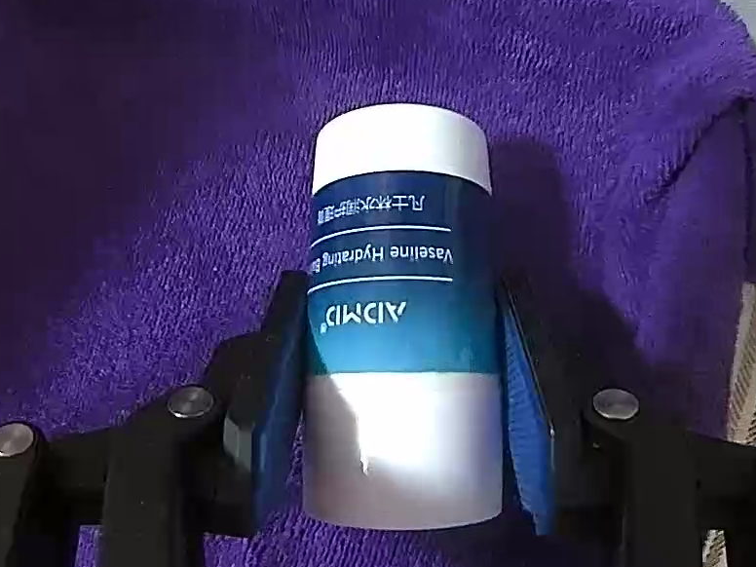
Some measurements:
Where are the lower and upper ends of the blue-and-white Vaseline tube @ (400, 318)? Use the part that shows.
(403, 529) and (397, 104)

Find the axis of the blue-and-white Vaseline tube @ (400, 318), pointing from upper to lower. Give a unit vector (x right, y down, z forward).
x=0.00, y=0.98, z=-0.21

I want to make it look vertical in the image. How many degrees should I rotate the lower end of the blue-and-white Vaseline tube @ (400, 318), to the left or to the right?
Turn it left by 1°

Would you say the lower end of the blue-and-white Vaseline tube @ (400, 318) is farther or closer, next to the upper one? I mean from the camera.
Closer

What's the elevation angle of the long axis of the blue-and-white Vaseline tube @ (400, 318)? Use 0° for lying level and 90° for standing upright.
1°

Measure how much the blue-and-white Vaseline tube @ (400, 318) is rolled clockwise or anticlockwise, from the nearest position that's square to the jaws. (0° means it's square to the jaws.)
Anticlockwise by 1°

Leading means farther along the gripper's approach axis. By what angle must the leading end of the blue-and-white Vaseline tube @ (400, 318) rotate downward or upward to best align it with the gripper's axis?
Turn it down by 49°

